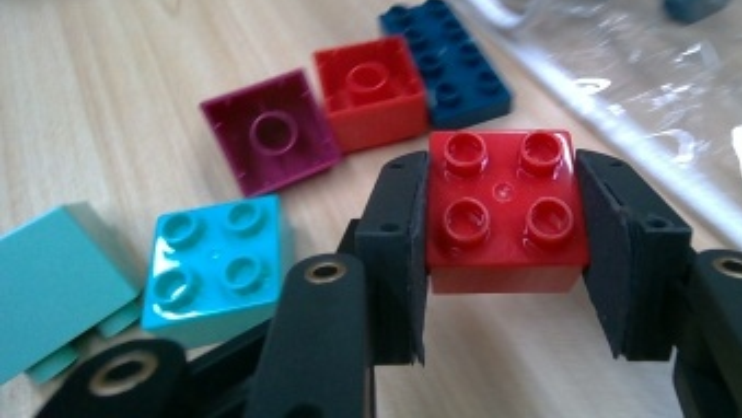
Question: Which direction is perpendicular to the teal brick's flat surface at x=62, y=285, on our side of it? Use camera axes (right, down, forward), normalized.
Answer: x=0.30, y=0.04, z=-0.95

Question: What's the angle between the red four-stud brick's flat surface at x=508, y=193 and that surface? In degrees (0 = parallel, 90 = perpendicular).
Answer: 40 degrees

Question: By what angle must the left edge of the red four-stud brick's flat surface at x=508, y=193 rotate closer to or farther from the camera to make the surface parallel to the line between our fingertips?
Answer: 0 degrees

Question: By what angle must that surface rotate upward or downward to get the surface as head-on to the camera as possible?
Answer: Turn it down by 30 degrees

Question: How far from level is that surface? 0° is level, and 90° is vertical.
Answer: 3 degrees

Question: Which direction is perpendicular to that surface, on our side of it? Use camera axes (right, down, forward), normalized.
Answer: x=-0.16, y=-0.48, z=-0.87

